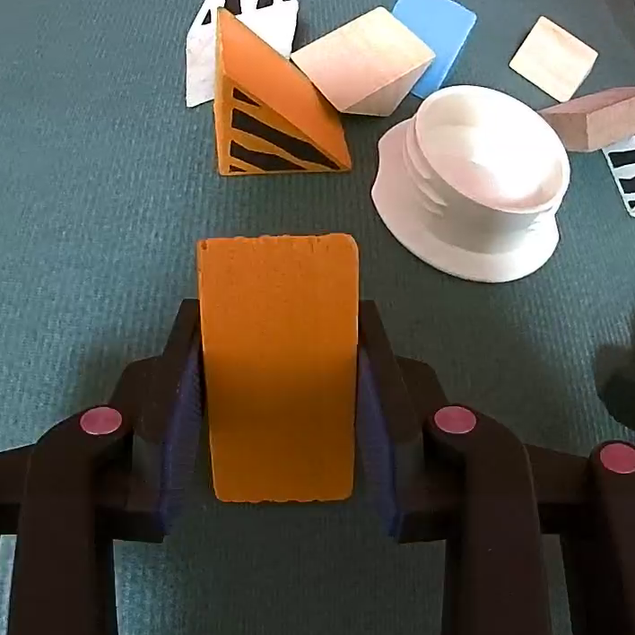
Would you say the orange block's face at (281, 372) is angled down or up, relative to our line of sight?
down
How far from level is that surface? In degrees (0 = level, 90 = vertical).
44°
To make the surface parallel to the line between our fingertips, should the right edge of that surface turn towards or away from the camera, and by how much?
0°
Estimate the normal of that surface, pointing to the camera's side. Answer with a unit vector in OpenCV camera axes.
(0.07, 0.32, -0.94)
